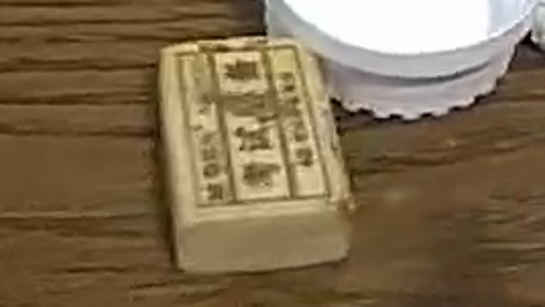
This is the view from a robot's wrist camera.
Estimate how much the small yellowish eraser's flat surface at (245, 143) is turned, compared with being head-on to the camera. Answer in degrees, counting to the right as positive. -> 1
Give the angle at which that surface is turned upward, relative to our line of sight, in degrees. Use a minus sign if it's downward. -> 39
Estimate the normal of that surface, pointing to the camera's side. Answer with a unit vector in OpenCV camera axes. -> [0.03, -0.63, -0.78]
